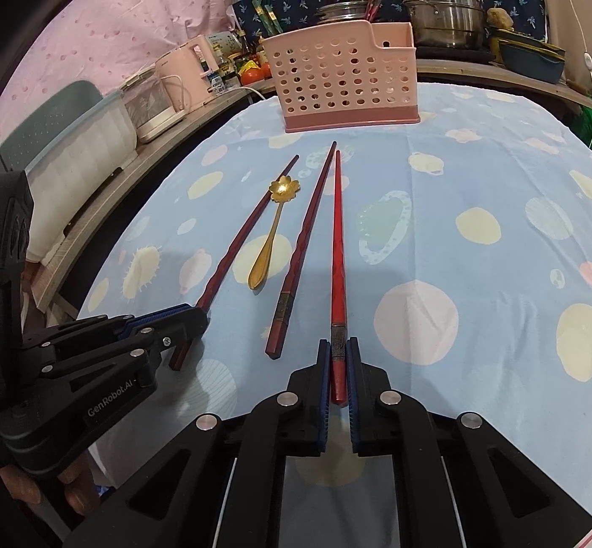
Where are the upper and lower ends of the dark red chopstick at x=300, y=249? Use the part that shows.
x=335, y=141 and x=271, y=358
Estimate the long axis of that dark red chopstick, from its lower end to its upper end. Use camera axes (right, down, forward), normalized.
[0.22, -0.80, 0.56]
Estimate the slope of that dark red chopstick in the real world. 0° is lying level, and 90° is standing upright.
1 deg
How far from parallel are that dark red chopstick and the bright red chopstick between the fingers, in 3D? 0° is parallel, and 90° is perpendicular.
9 deg
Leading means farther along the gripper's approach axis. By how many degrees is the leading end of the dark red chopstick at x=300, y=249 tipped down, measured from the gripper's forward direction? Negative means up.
-41
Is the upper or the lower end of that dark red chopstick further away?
upper
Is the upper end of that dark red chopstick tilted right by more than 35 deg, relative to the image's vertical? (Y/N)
N
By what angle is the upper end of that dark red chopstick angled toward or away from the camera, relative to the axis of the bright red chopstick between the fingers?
toward by 6 deg
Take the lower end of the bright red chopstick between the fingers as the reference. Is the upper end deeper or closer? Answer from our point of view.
deeper
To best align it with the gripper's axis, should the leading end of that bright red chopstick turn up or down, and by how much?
turn it down by 37 deg
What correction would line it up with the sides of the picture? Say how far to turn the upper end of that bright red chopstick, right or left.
0 deg
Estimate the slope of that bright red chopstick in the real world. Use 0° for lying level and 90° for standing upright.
3 deg
